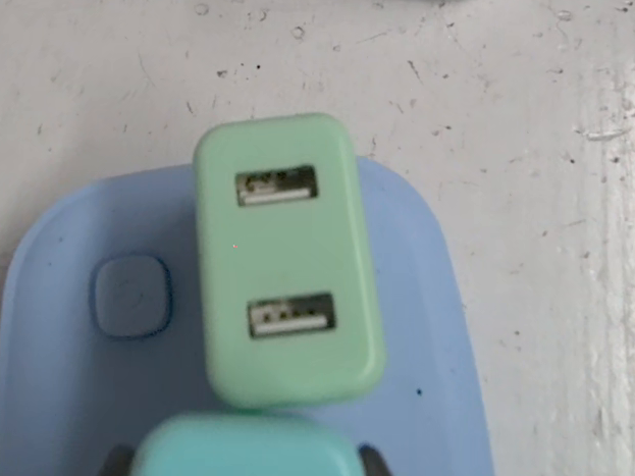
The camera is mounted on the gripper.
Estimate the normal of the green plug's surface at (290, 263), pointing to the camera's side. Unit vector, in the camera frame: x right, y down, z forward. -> x=0.05, y=-0.17, z=-0.98
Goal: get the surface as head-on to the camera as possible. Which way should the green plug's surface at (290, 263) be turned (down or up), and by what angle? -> Turn it down by 8 degrees
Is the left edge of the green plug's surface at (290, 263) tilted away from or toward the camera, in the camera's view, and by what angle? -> Toward the camera by 1 degree
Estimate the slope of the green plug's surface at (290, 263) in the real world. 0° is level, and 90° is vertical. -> 1 degree
